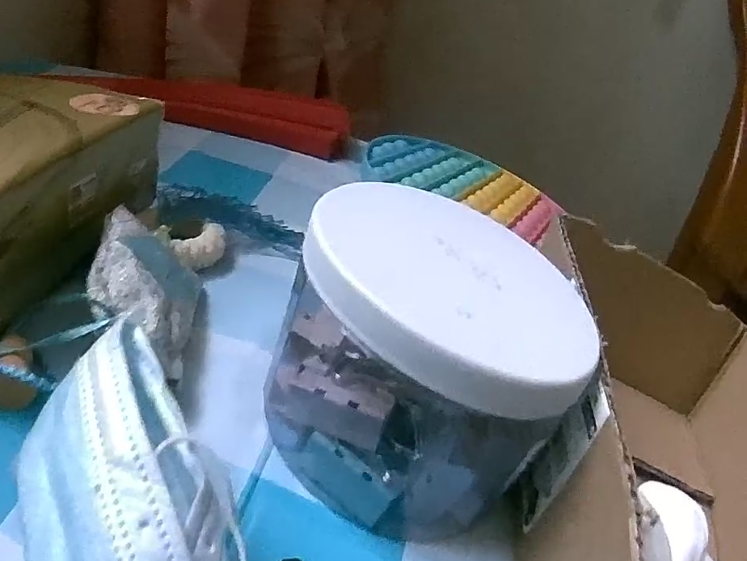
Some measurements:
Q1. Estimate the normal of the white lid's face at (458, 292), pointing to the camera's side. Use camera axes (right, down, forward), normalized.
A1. (0.32, -0.80, -0.50)

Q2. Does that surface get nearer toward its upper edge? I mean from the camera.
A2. Nope.

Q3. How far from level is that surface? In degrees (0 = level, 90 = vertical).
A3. 2°.

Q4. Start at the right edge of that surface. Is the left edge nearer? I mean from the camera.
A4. Yep.

